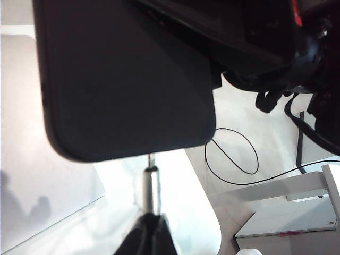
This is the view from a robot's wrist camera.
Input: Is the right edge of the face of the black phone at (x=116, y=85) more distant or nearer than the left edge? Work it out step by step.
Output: Normal (right, down, forward): [0.64, -0.11, -0.76]
Result: more distant
